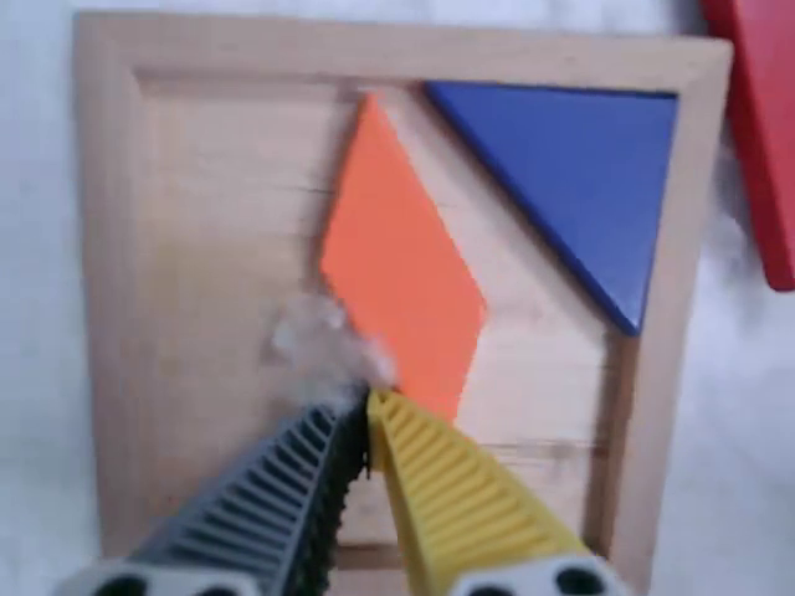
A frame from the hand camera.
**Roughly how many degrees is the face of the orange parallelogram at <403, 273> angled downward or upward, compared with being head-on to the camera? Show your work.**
Normal (right, down, forward): x=0.09, y=0.21, z=-0.97
Result: 10 degrees downward.

